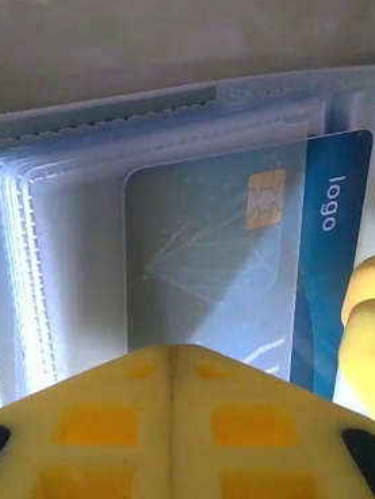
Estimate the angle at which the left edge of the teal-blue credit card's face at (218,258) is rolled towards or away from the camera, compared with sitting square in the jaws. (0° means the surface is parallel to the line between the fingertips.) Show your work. Normal (right, down, forward): x=0.49, y=0.43, z=-0.76
Line between the fingertips: x=1.00, y=0.01, z=0.02
Result: Towards by 28°.
